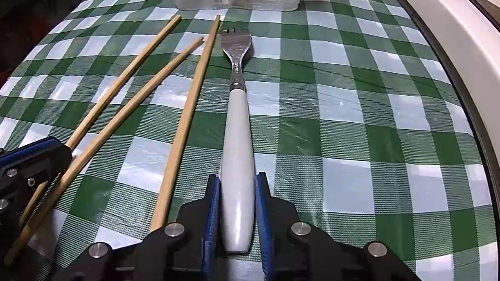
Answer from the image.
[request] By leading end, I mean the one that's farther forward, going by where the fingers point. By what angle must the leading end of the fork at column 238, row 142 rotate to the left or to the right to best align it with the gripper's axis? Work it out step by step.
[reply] Ends: upper column 237, row 30; lower column 238, row 253
Axis, lower to upper (right, down, forward): (-0.04, -0.80, 0.60)
Fingers: (-0.06, -0.33, 0.94)
Result: 0°
